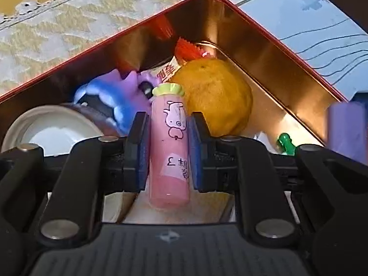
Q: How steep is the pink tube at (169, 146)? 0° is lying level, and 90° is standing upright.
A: 17°
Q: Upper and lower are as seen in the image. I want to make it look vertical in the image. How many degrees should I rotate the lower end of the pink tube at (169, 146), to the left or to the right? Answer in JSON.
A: {"turn": "left", "degrees": 1}
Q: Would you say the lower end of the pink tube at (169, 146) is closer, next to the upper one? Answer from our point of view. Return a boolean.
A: true
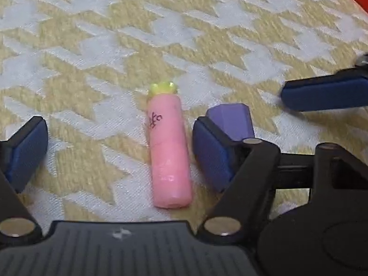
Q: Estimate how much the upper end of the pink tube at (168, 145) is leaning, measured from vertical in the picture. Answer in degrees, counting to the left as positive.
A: 4
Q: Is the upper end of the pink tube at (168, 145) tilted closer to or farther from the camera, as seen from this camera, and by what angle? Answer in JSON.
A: {"direction": "farther", "degrees": 24}
